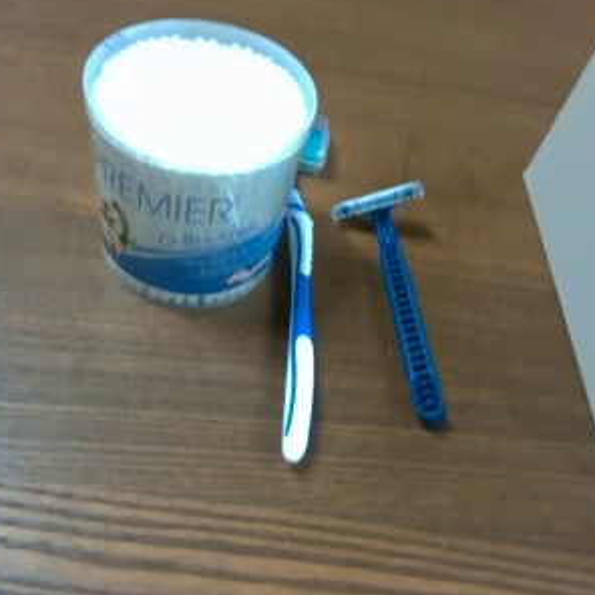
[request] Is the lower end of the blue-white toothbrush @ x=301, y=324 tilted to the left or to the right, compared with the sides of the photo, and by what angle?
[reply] Left by 1 degree
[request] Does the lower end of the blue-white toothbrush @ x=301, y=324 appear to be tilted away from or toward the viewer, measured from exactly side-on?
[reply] Toward
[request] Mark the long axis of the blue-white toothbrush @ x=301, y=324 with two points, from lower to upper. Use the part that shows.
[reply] x=299, y=463 and x=302, y=190
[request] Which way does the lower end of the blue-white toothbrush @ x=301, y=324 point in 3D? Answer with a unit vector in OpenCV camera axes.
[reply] x=-0.01, y=0.82, z=-0.58
